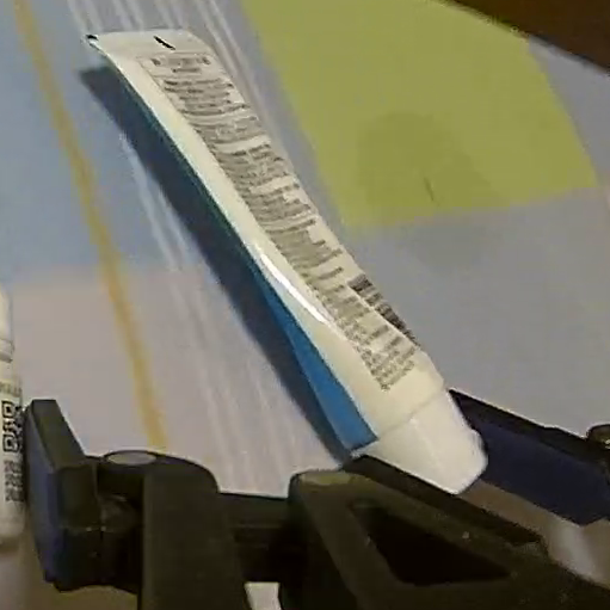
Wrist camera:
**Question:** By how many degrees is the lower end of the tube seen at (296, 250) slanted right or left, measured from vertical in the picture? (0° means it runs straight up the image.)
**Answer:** 33 degrees right

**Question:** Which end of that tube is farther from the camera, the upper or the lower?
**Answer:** upper

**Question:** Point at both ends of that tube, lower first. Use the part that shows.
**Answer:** (446, 502) and (128, 6)

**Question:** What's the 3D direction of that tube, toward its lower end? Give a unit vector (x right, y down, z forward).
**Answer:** x=0.54, y=0.84, z=-0.10

